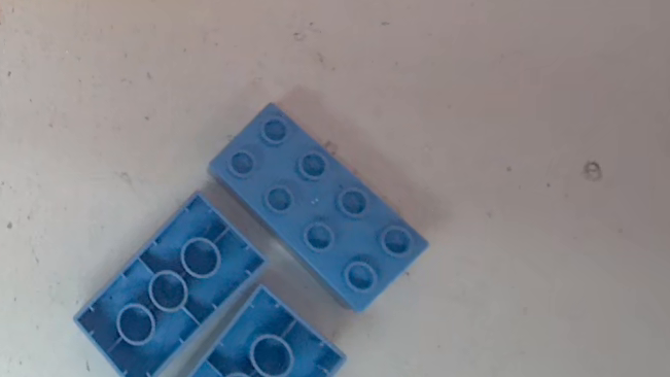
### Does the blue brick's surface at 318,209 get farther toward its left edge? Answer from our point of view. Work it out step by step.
Normal (right, down, forward): x=0.21, y=-0.10, z=-0.97
Result: No.

